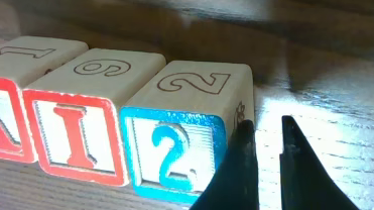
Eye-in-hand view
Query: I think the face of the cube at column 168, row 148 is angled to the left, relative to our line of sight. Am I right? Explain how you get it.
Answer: Normal (right, down, forward): (-0.37, 0.47, -0.80)
Result: Yep
